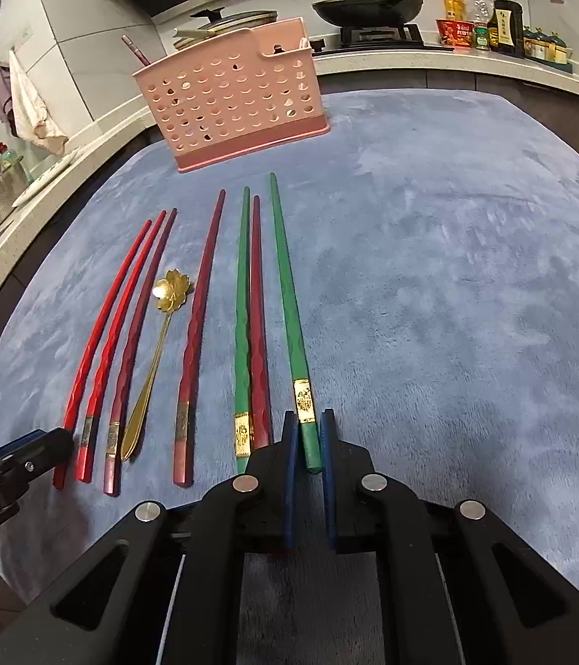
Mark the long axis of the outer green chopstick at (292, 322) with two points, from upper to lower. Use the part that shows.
(272, 173) and (315, 473)
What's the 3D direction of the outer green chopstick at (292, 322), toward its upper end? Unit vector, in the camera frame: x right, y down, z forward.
(-0.11, -0.80, 0.60)
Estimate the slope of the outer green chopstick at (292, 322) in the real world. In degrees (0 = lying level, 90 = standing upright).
0°
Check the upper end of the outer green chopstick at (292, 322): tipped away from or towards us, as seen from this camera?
Away
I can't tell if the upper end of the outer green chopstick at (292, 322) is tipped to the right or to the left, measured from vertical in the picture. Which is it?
Left
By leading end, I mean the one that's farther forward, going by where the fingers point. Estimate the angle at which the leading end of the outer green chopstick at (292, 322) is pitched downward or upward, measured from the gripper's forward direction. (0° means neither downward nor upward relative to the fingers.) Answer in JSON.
{"direction": "up", "degrees": 41}
